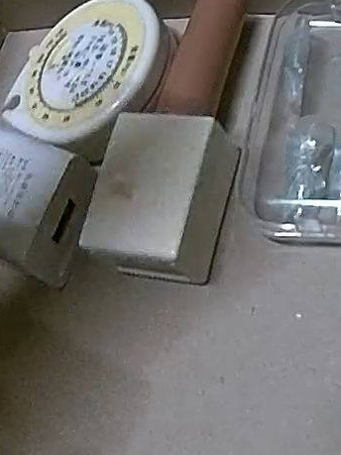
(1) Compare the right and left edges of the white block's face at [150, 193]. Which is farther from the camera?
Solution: The left edge
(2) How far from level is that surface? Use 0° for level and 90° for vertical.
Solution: 1°
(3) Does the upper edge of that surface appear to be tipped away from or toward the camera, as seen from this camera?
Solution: Away from the camera
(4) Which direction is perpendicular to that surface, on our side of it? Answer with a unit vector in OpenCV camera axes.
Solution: (-0.41, -0.35, -0.84)
